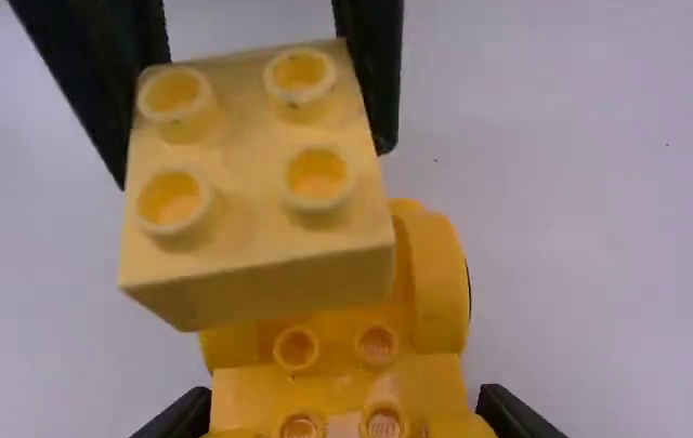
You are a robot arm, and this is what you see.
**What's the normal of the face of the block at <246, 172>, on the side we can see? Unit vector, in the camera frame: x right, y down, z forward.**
[-0.03, -0.45, -0.89]

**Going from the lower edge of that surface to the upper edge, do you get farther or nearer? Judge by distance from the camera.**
farther

